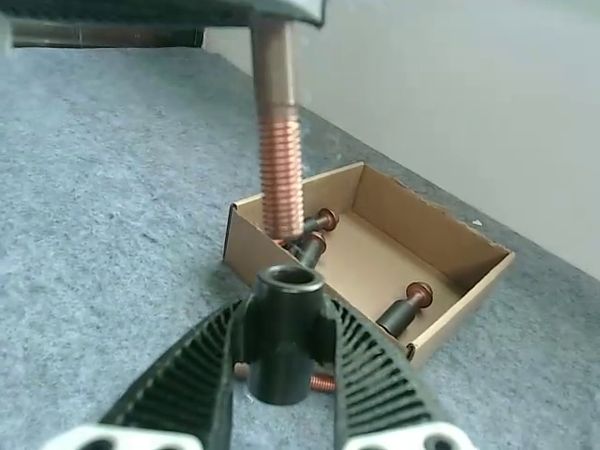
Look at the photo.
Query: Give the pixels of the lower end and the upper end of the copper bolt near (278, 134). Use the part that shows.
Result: (283, 239) and (273, 16)
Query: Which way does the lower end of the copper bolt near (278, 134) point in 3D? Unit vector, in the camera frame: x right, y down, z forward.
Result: [0.04, 0.97, 0.23]
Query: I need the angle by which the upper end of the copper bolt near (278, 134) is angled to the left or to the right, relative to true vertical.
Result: 15° to the left
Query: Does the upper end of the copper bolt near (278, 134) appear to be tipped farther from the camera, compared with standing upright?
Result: Yes
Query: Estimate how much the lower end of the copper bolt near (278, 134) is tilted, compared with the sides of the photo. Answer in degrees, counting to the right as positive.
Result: 3
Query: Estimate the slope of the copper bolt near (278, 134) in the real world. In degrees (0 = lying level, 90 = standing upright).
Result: 64°
